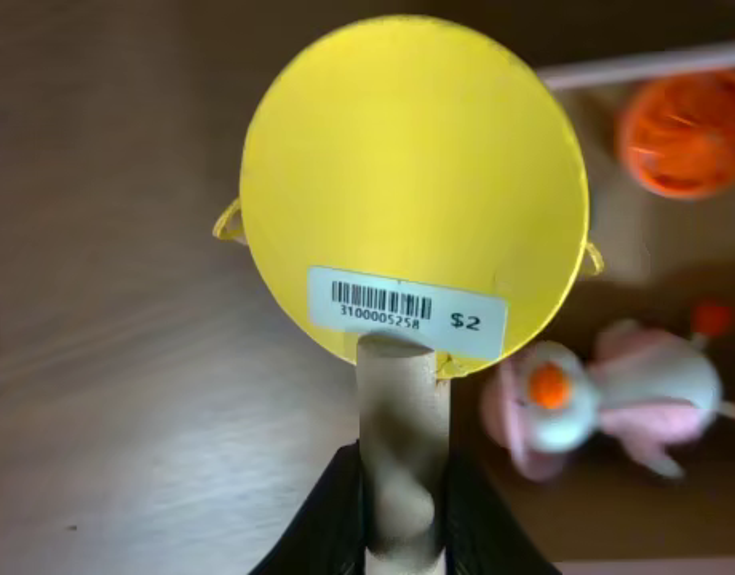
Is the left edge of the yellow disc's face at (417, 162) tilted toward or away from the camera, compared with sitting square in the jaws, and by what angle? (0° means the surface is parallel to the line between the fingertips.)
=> away from the camera by 16 degrees
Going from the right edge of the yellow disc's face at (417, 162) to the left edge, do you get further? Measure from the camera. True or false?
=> true
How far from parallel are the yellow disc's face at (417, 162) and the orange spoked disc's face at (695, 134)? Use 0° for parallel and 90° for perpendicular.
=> 12 degrees
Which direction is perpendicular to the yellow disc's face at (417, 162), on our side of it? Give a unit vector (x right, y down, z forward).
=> (-0.35, 0.31, -0.89)
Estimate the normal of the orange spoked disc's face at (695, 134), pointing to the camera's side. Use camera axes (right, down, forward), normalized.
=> (-0.15, 0.34, -0.93)
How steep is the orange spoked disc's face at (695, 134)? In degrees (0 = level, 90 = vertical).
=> 3 degrees
